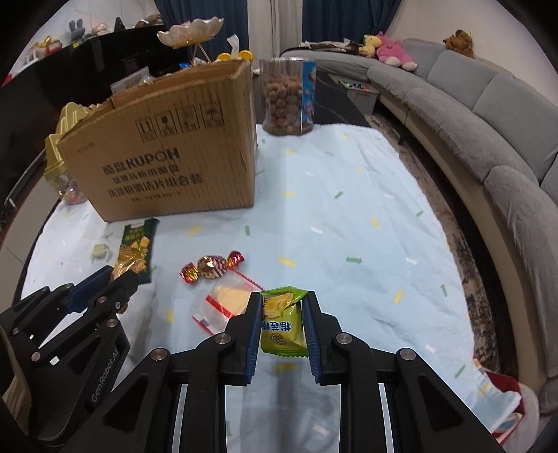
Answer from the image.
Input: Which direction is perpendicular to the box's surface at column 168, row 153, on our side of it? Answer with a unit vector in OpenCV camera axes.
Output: (0.04, 0.79, -0.61)
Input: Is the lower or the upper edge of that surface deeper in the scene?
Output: The lower edge.
